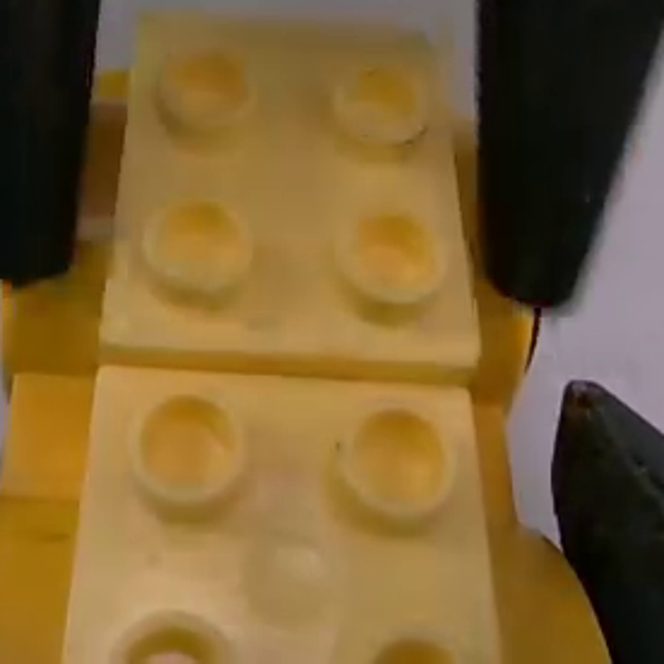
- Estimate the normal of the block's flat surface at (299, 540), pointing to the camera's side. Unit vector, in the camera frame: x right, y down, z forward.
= x=0.10, y=-0.36, z=-0.93
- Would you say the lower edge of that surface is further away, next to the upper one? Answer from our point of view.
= nope
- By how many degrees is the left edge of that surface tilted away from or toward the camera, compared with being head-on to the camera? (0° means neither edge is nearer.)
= toward the camera by 4°
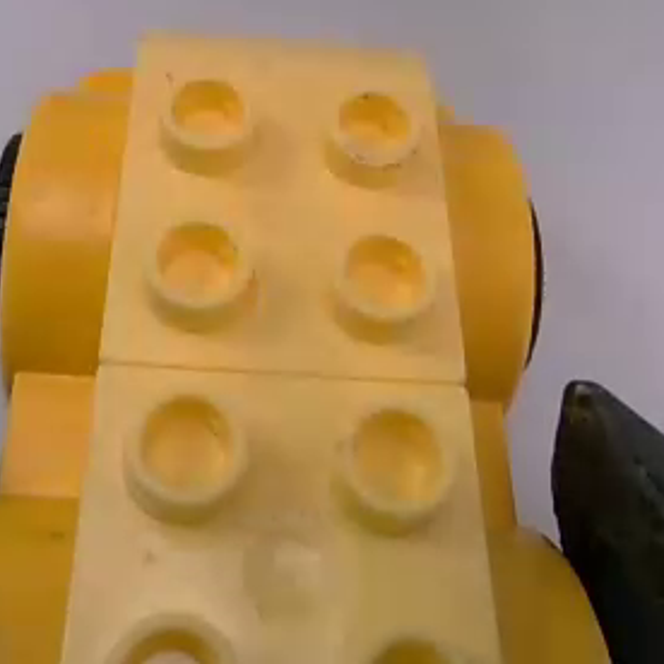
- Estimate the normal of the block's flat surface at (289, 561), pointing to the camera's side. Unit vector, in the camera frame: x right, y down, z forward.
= x=0.09, y=-0.53, z=-0.84
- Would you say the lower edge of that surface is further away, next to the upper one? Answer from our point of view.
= nope
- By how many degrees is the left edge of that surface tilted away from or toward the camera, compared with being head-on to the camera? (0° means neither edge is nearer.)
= toward the camera by 3°
